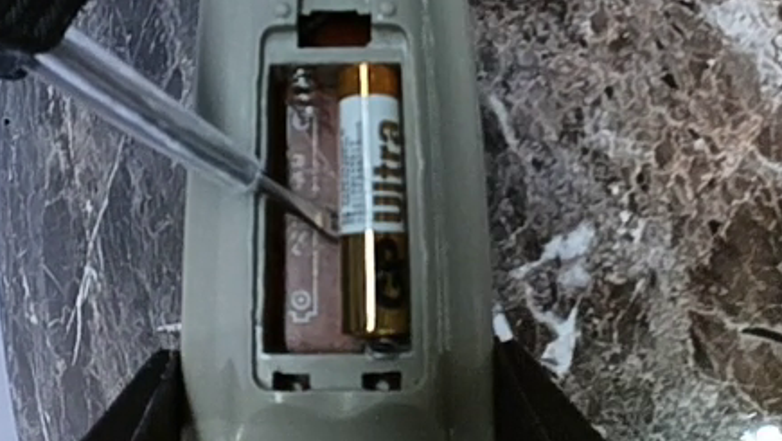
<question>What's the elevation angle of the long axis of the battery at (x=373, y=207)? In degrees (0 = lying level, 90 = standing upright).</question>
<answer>7°</answer>
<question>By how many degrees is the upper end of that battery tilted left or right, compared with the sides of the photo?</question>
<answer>3° left</answer>
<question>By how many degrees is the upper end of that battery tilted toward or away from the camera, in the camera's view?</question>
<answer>8° away</answer>
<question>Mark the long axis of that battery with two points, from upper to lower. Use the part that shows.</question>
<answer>(x=366, y=64) and (x=379, y=350)</answer>
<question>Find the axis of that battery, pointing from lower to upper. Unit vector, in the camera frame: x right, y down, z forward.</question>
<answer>[-0.05, -0.99, 0.11]</answer>
